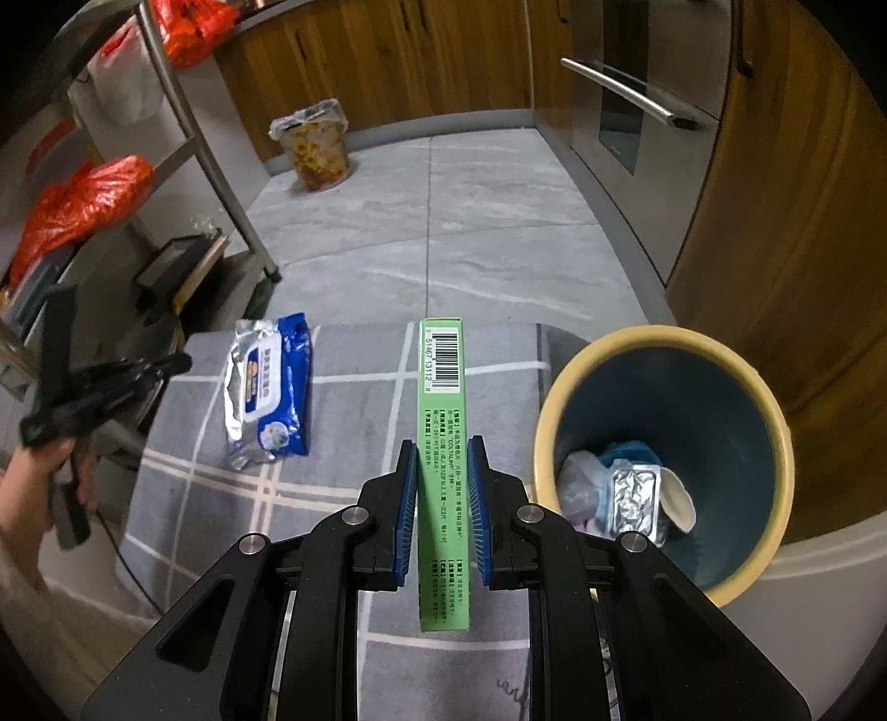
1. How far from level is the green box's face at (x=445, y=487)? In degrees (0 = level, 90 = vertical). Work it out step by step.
Normal (right, down, forward): [0.05, -0.46, -0.89]
Up: [-0.15, -0.53, -0.83]
Result: 13°
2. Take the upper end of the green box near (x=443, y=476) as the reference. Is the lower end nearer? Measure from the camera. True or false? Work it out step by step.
Ends: lower (x=445, y=631); upper (x=441, y=318)
Axis, upper to lower (right, down, forward): [0.01, 0.89, -0.45]
Result: true
